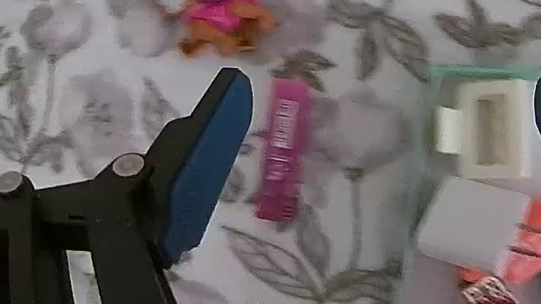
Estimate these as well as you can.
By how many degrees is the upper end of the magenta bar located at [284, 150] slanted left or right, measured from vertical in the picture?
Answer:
right by 6 degrees
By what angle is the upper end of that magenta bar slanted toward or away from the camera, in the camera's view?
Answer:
away from the camera by 1 degree
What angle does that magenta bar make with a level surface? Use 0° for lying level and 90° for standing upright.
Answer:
2 degrees
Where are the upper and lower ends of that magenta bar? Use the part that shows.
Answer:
[293, 78] and [277, 222]
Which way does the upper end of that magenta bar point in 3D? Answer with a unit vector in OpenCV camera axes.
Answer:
(0.13, -0.99, 0.01)
